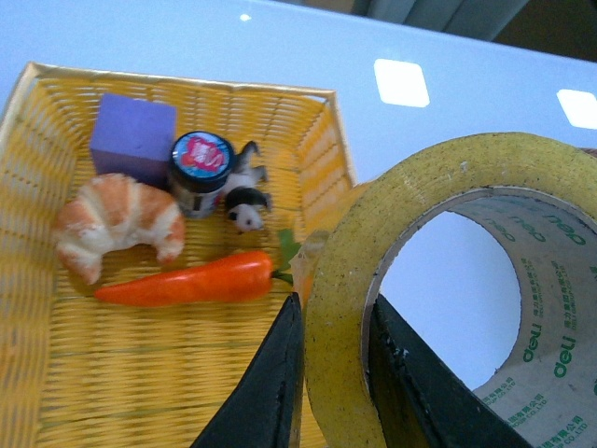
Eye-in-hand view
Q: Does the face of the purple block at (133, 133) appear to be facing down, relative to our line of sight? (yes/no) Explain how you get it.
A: Normal (right, down, forward): (0.31, -0.41, -0.86)
Result: No.
